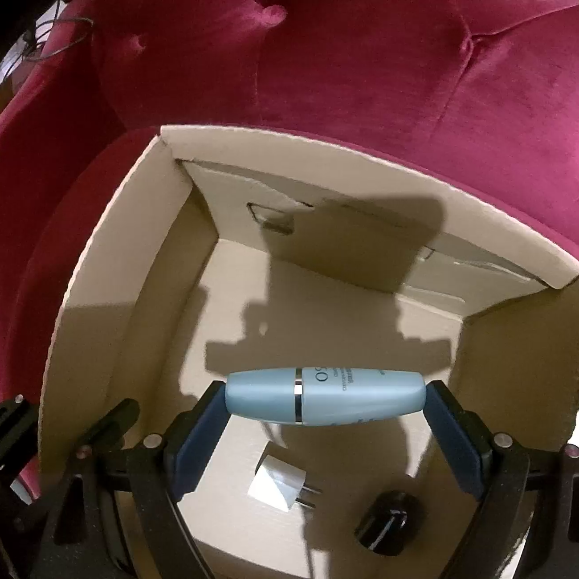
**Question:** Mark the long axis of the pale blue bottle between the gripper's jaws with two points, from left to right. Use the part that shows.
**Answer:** column 224, row 394 and column 426, row 393

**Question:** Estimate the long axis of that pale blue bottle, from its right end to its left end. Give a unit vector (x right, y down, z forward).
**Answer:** x=-1.00, y=-0.02, z=0.06

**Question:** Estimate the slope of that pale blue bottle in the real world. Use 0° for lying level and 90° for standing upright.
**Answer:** 3 degrees

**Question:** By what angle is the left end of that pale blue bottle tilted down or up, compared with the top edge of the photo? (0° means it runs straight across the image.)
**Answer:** 0 degrees

